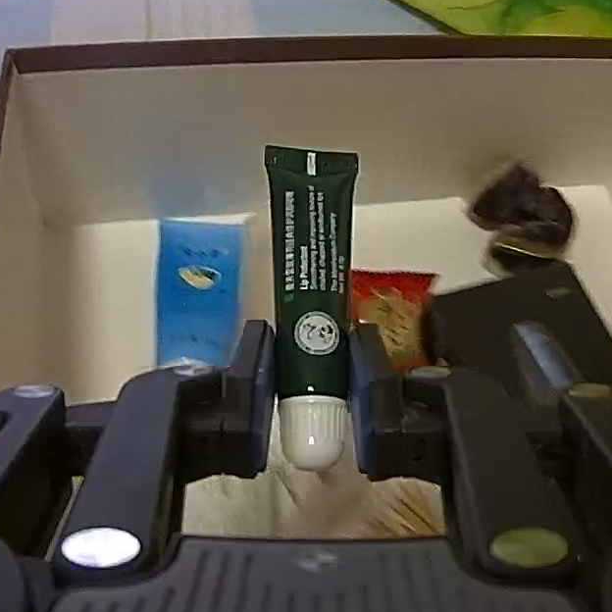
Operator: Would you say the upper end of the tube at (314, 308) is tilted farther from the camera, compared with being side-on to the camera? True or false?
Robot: True
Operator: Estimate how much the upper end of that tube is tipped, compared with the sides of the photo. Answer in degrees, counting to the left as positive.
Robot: 0
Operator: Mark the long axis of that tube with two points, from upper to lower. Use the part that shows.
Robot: (314, 146) and (314, 470)
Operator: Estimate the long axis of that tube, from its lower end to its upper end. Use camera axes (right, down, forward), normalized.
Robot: x=0.01, y=-0.93, z=0.37
